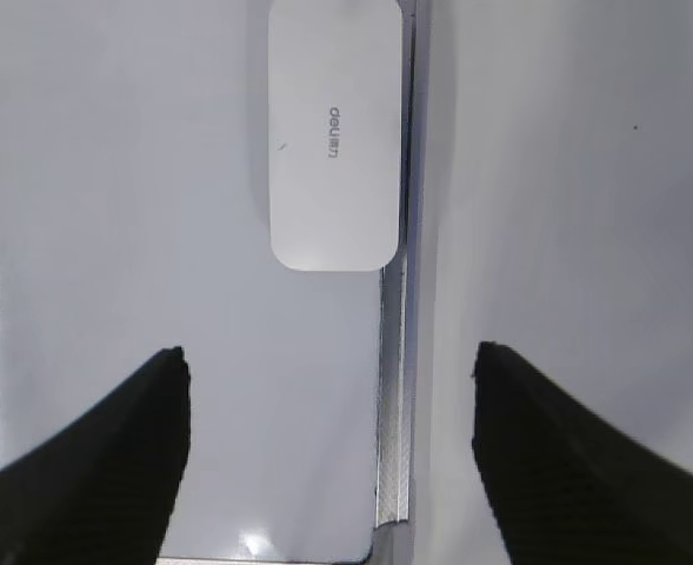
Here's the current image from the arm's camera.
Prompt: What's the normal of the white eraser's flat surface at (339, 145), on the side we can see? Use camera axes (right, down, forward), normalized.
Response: (-0.05, 0.14, -0.99)

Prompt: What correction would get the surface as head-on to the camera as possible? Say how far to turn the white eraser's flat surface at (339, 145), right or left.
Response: turn it 3° right

